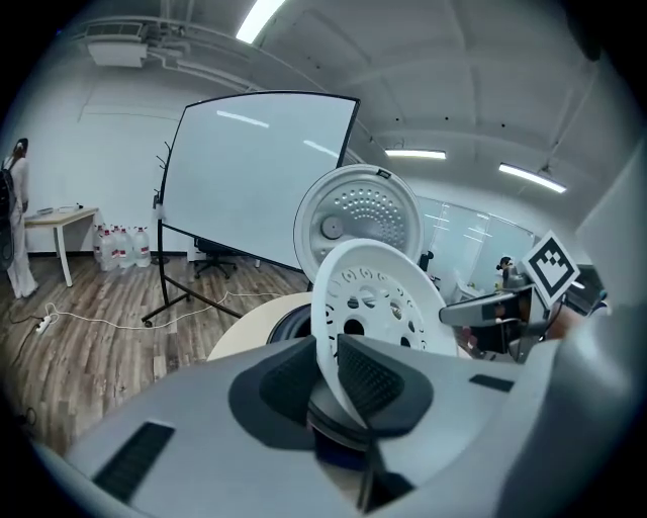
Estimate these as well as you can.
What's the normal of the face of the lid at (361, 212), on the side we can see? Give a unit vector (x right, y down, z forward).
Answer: x=0.14, y=0.24, z=-0.96
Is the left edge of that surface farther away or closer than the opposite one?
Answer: closer
